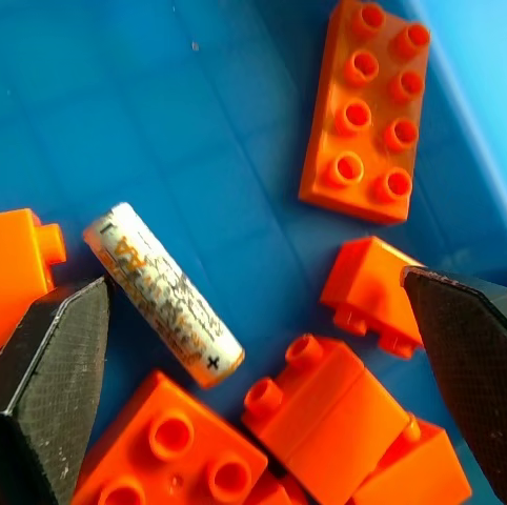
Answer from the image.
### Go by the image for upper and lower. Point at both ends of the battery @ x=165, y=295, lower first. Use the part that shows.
x=227, y=376 and x=103, y=214

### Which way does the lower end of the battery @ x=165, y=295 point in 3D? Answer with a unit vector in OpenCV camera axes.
(0.59, 0.80, 0.10)

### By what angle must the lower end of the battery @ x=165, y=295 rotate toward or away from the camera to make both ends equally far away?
turn it 3 degrees toward the camera

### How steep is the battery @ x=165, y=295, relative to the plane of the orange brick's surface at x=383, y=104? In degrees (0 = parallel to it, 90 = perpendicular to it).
1 degree

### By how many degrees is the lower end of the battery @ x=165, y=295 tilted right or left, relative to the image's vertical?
37 degrees right

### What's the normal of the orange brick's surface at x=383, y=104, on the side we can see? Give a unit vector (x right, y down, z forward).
(0.26, -0.10, -0.96)

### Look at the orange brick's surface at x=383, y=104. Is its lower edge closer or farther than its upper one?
closer

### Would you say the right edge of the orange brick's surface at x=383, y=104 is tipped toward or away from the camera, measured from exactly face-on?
away

